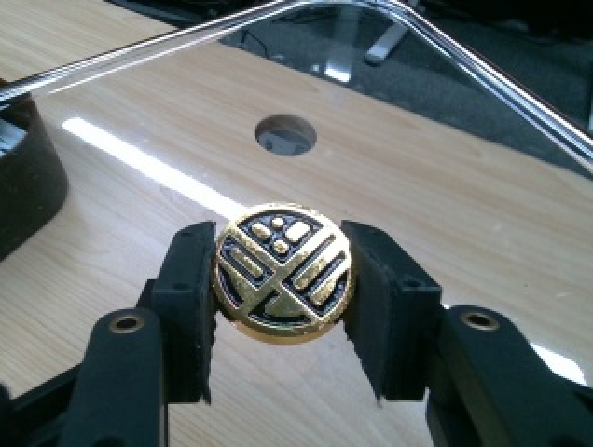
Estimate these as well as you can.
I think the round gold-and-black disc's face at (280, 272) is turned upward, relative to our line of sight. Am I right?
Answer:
Yes.
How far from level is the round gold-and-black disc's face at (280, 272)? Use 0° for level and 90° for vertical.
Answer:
10°.
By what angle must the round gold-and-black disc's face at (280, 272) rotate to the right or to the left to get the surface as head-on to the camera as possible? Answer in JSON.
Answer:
{"turn": "left", "degrees": 2}
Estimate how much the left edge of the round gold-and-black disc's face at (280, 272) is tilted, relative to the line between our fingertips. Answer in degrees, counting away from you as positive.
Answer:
3
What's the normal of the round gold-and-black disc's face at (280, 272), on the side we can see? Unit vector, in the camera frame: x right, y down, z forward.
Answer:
(0.07, -0.46, -0.88)
